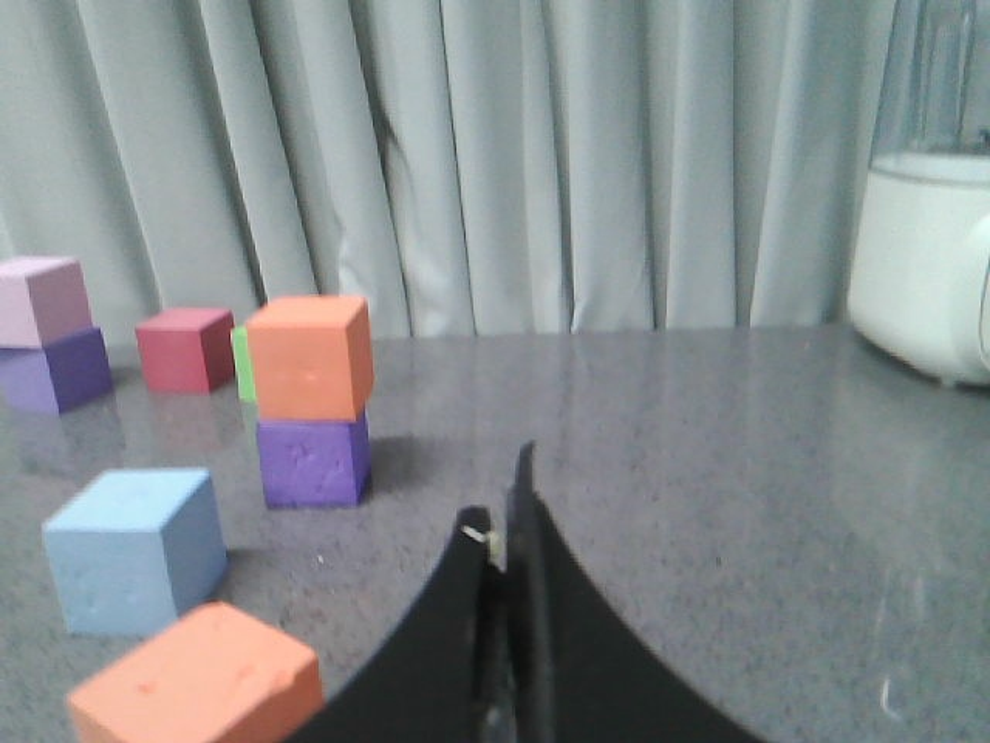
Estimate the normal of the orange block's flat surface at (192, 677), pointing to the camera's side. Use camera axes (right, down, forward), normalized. (-0.02, -0.94, -0.35)
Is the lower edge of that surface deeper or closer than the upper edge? Closer
